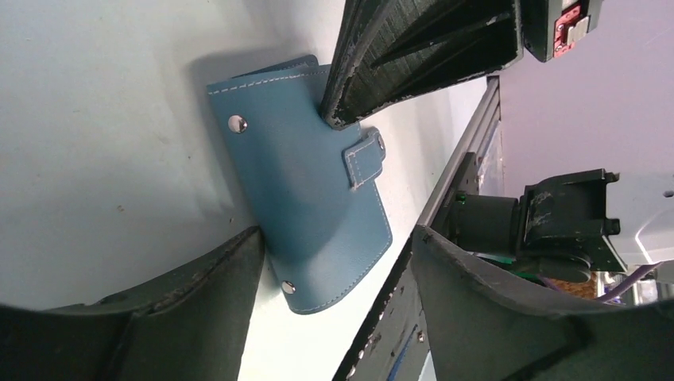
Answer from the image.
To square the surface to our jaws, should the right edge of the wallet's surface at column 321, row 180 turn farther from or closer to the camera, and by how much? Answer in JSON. {"turn": "closer", "degrees": 49}
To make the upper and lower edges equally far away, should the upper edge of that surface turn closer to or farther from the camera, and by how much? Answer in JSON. {"turn": "closer", "degrees": 1}
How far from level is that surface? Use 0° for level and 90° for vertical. 7°
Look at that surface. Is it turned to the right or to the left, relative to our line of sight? Right
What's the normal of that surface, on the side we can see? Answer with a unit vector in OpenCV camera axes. x=0.75, y=0.01, z=-0.66
